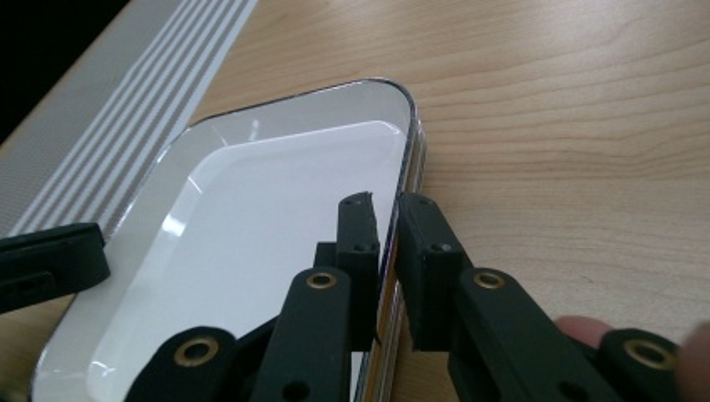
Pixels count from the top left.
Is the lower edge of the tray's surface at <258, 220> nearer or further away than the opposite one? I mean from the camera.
nearer
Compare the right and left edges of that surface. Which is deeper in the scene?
left
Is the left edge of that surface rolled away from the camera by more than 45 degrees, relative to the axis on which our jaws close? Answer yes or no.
no
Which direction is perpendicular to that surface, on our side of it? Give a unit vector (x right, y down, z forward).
[-0.42, -0.47, -0.78]
